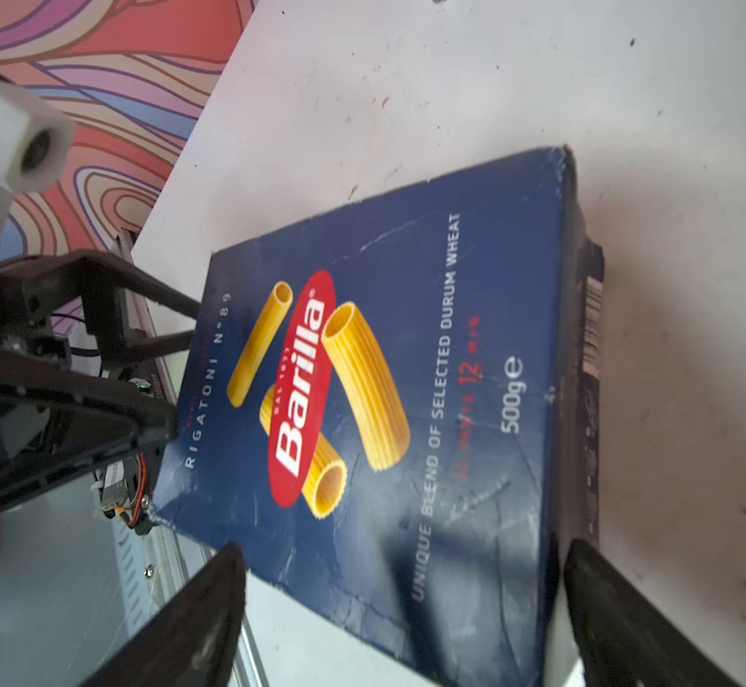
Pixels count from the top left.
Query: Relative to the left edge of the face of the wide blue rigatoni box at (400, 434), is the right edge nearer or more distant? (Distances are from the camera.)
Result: nearer
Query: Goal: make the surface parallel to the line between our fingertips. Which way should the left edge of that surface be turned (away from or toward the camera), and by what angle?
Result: turn it 38 deg toward the camera
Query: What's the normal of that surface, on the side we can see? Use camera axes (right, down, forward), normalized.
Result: x=-0.65, y=-0.24, z=-0.72
